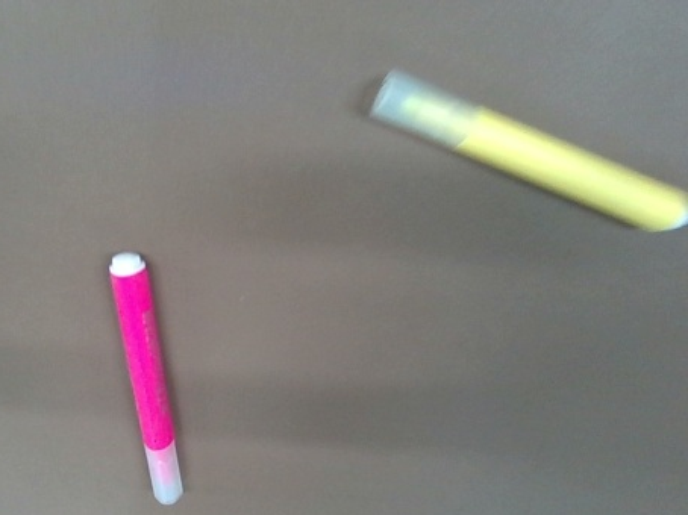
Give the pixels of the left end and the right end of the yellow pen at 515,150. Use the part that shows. 365,85 and 687,224
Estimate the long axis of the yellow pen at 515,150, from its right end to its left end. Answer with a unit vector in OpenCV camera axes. (-0.90, -0.37, -0.23)
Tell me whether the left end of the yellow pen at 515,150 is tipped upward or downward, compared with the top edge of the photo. up
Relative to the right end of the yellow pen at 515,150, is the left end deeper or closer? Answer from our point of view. closer
